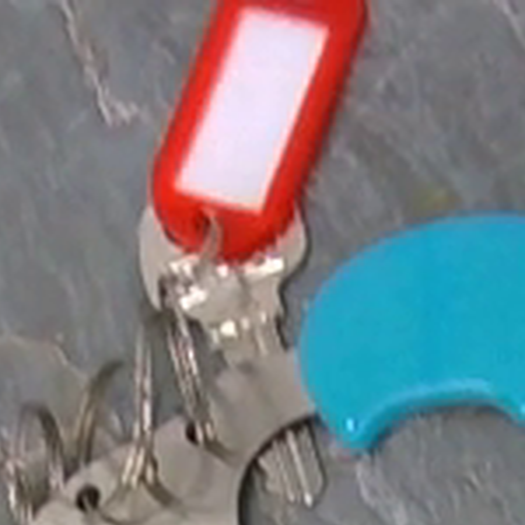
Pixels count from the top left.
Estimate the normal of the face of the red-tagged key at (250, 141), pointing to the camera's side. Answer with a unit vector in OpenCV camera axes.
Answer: (-0.24, -0.47, -0.85)
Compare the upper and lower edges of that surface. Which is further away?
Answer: Upper
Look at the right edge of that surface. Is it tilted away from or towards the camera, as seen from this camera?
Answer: Towards
